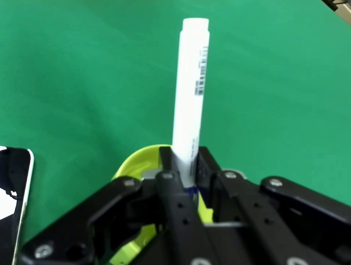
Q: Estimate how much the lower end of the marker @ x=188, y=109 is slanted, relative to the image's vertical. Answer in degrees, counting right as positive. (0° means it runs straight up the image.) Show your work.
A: Ends: lower x=182, y=194; upper x=195, y=18
Result: -4
